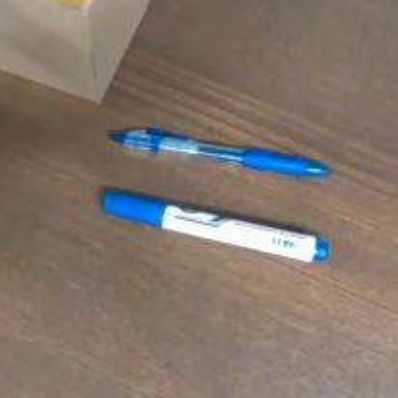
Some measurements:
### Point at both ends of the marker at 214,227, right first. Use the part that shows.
329,253 and 104,202

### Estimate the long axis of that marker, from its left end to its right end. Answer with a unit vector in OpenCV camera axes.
[0.98, 0.22, -0.01]

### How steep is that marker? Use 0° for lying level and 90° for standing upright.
0°

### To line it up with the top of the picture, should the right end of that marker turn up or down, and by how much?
turn it up by 13°

